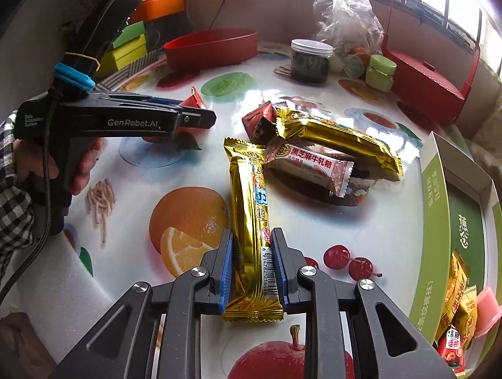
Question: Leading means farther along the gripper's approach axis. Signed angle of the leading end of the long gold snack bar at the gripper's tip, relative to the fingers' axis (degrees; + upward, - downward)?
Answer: 49

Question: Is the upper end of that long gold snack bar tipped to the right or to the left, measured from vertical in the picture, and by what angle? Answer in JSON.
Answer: {"direction": "left", "degrees": 3}

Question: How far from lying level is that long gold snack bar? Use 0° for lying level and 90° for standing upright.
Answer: 9 degrees.

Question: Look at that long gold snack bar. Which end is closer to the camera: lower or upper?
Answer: Lower.

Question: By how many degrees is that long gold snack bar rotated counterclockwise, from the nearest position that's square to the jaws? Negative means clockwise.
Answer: 3

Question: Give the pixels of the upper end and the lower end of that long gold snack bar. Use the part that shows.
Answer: column 247, row 136 and column 255, row 322

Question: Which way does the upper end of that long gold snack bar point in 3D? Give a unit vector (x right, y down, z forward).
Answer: (-0.04, -0.91, 0.41)

